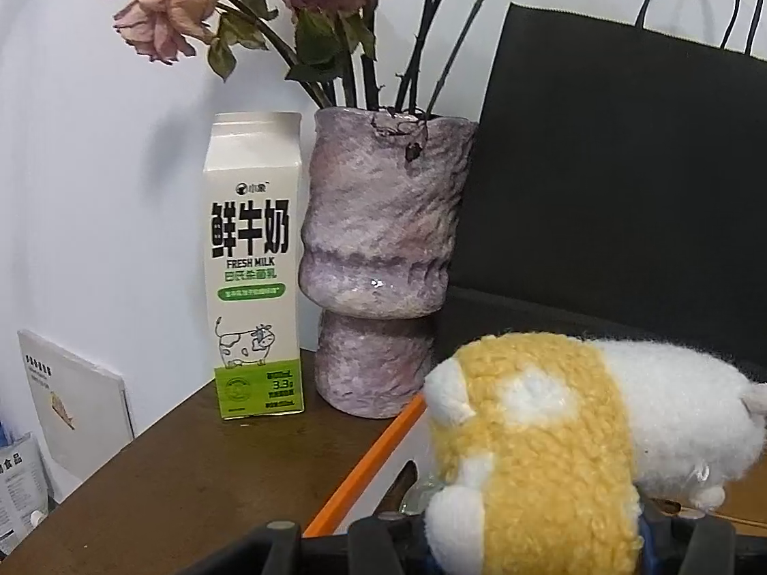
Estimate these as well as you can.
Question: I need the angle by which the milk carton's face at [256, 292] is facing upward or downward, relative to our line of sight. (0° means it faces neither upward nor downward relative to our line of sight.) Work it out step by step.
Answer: Normal (right, down, forward): [0.21, 0.31, -0.93]
Result: Downward by 18 degrees.

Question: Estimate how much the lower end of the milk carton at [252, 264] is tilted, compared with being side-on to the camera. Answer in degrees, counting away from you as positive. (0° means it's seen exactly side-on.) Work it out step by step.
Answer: Ends: lower [259, 416]; upper [262, 113]
Axis, upper to lower (right, down, forward): [-0.06, 0.96, 0.28]
Result: 15

